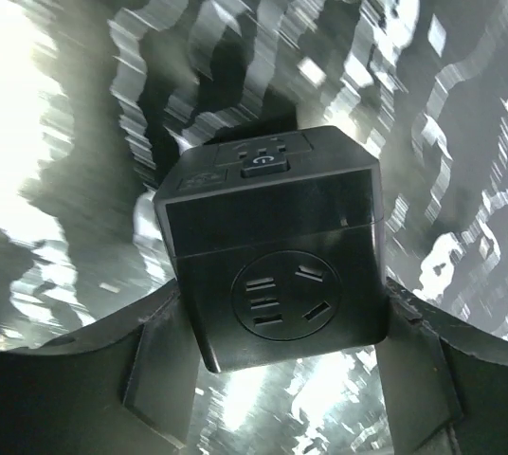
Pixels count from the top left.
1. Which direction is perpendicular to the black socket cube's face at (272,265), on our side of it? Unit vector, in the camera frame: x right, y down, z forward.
x=0.00, y=0.37, z=-0.93
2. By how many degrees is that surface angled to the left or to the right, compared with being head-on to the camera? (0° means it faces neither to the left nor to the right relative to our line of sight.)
3° right.
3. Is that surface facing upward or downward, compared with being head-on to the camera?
Down.
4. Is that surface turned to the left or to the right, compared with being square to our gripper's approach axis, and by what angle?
7° right.
